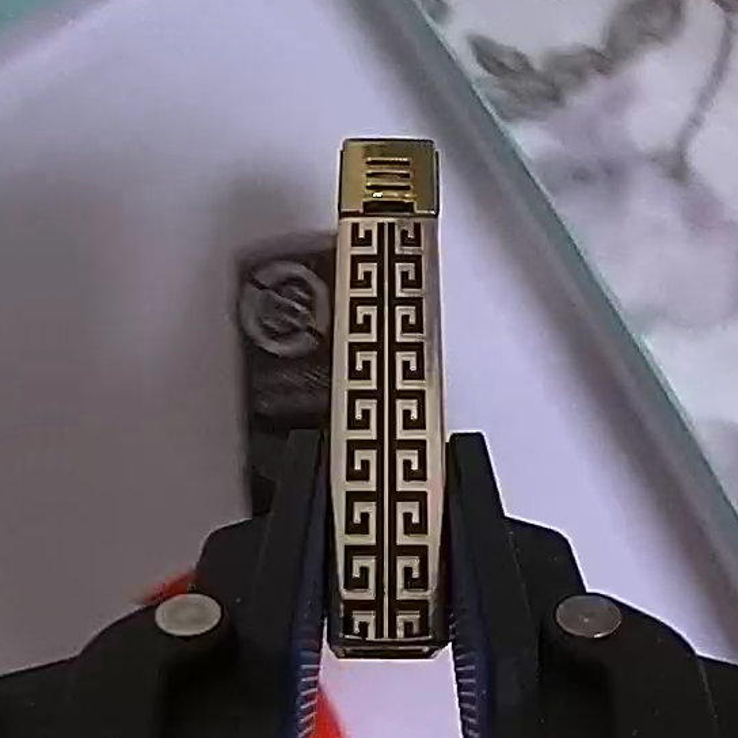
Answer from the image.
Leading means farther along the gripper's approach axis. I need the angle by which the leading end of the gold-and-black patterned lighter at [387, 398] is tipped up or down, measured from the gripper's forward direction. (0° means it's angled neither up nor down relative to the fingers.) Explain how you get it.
Ends: upper [384, 138]; lower [389, 657]
Axis, lower to upper (right, down, forward): x=0.00, y=-0.94, z=0.35
Fingers: x=0.01, y=-0.40, z=0.91
Result: Up by 46°
